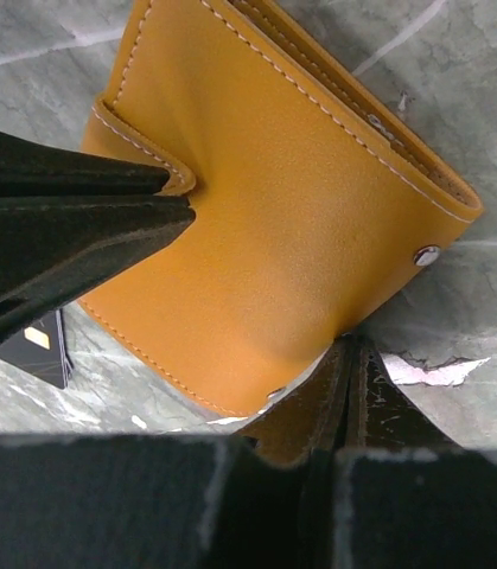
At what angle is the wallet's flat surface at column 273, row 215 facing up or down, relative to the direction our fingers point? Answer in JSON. {"direction": "up", "degrees": 20}
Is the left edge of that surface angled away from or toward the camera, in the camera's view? Away
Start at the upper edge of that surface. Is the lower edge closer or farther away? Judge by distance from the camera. Farther away
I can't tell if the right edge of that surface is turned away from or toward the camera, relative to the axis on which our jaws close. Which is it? Toward
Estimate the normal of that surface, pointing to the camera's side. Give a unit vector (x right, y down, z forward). x=-0.46, y=0.49, z=-0.74
